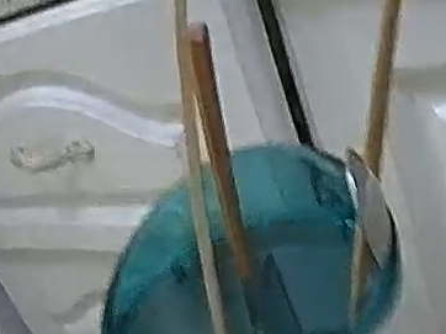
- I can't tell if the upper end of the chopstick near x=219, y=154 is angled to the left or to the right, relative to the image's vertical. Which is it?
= left
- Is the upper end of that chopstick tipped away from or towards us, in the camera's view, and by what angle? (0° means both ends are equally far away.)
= 0°
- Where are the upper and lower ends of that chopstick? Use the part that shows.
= x=196, y=24 and x=247, y=284
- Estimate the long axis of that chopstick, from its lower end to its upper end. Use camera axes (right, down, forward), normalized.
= [-0.22, -0.98, -0.01]
